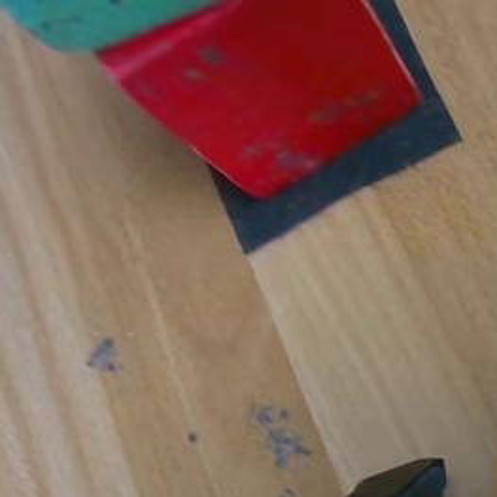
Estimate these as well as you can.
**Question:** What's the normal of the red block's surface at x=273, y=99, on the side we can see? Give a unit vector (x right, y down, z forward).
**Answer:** (0.35, 0.77, -0.53)

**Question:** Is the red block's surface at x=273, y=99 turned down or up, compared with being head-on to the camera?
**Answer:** Down.

